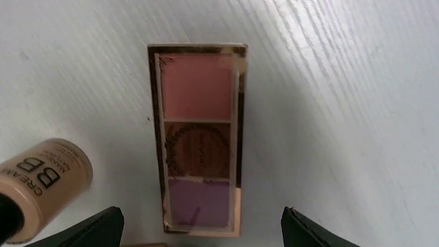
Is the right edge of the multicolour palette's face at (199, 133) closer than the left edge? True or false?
true

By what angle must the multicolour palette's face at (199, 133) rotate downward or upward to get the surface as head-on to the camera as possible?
turn it upward by 16°

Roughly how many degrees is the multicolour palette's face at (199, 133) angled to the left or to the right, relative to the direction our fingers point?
to the left by 6°

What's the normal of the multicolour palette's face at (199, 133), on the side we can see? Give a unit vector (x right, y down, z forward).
[-0.08, 0.25, -0.97]

